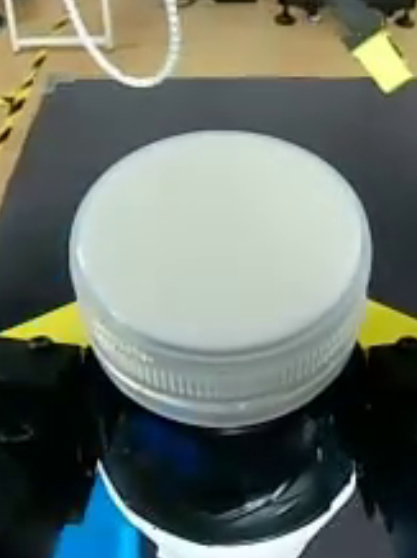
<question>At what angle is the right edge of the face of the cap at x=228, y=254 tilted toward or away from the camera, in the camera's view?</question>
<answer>0°</answer>
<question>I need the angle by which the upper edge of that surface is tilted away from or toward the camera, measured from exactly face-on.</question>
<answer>28° away</answer>
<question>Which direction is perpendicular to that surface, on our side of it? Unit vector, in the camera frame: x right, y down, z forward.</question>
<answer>[-0.04, -0.44, -0.90]</answer>
